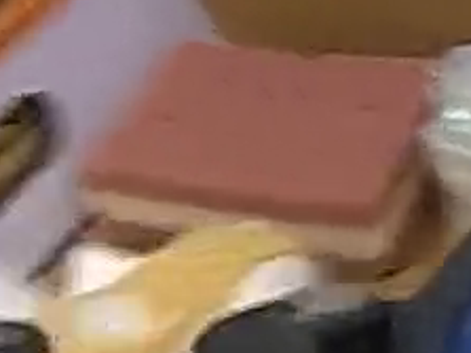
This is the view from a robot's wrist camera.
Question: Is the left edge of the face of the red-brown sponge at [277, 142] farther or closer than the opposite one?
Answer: Farther

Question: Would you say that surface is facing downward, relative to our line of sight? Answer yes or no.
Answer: No

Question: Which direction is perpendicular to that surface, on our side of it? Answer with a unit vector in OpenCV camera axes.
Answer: [-0.26, -0.75, -0.61]

